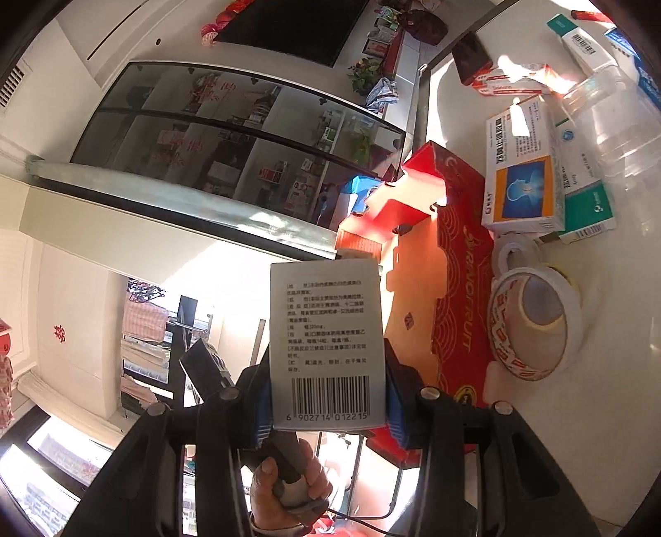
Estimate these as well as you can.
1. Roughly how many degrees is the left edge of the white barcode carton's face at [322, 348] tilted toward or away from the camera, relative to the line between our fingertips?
away from the camera by 2°
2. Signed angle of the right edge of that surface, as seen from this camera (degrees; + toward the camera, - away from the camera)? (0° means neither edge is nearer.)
3
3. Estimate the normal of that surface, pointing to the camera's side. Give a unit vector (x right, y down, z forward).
x=-0.03, y=-0.29, z=-0.96
